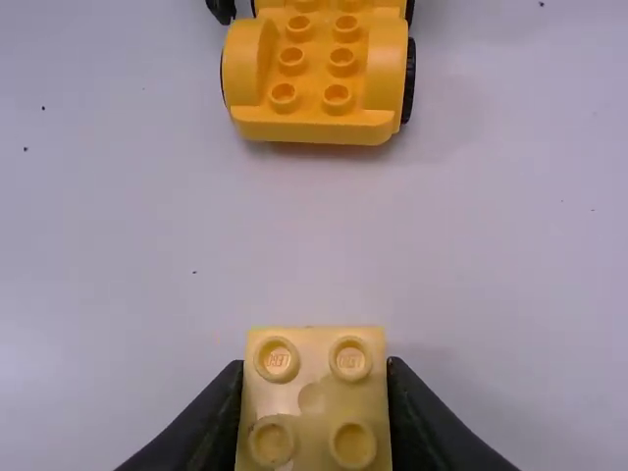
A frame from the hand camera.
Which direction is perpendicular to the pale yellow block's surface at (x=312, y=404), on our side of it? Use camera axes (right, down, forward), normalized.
[-0.04, -0.37, -0.93]
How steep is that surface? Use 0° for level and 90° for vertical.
5°
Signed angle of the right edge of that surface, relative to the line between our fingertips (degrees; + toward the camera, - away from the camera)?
1
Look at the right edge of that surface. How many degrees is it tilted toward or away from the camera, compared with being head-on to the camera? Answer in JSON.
{"direction": "toward", "degrees": 2}
